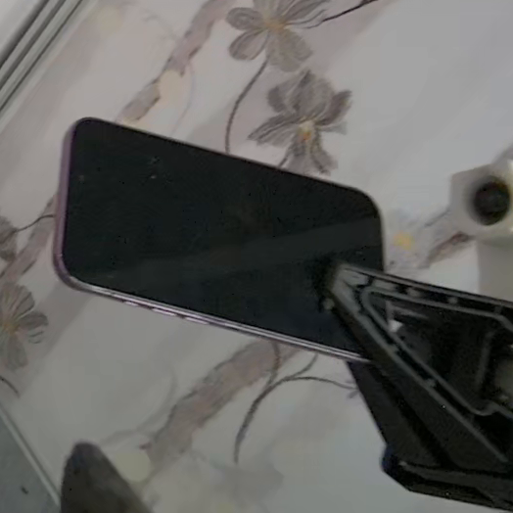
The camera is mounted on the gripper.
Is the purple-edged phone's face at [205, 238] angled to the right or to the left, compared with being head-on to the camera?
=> to the right
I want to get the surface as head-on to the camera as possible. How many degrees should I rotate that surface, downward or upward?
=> turn it 14 degrees downward
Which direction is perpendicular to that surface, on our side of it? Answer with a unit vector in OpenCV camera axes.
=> (0.60, -0.18, -0.78)
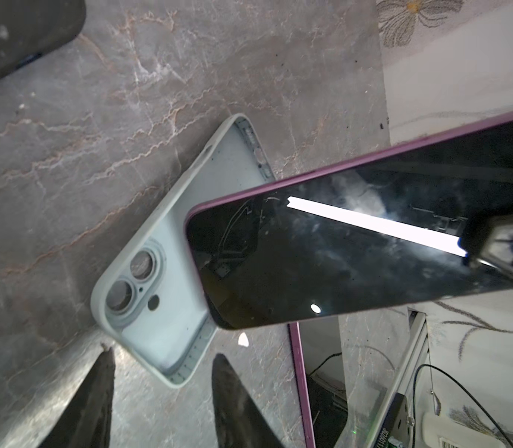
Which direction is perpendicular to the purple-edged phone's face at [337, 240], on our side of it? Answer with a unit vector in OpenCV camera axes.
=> (0.14, 0.32, -0.94)
